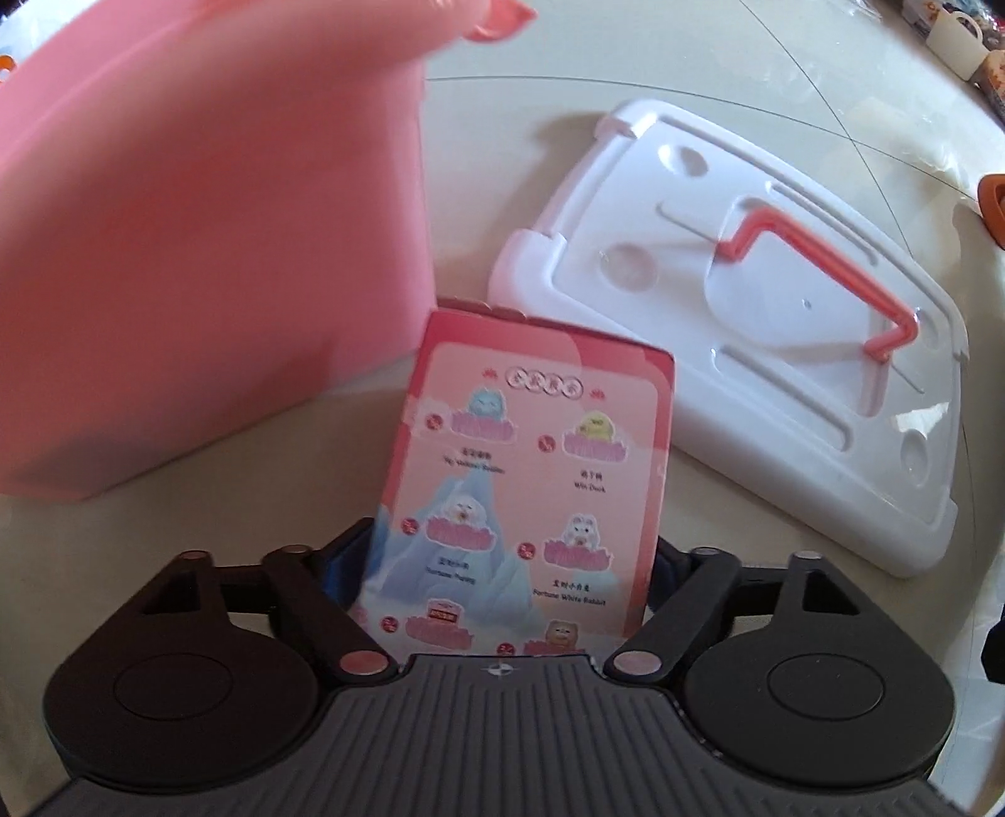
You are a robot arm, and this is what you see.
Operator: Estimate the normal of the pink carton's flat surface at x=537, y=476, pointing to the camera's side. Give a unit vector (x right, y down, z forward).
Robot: x=0.04, y=-0.36, z=-0.93
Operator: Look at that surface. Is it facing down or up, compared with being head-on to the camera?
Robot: up
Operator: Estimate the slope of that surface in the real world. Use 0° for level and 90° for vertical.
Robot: 5 deg
